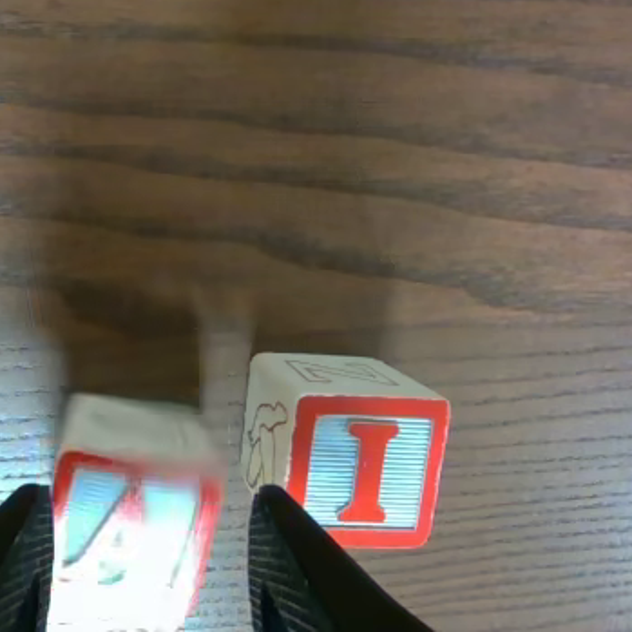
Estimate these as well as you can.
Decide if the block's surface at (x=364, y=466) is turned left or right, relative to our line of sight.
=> Right.
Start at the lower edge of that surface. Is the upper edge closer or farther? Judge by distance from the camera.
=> Closer.
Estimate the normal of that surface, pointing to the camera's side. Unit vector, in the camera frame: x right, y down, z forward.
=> x=0.35, y=0.17, z=-0.92
